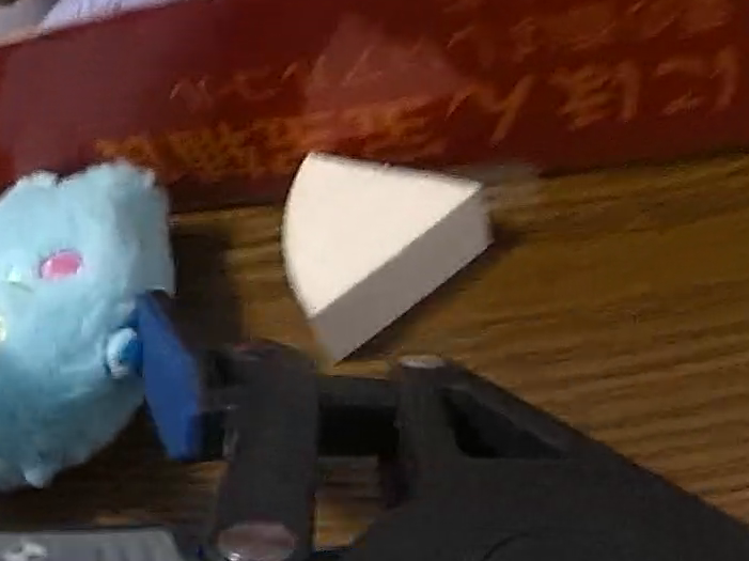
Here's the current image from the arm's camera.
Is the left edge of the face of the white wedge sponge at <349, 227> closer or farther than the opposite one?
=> farther
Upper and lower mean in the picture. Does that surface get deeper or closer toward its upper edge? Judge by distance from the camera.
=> deeper
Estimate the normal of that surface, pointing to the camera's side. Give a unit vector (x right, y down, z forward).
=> [-0.23, -0.53, -0.82]
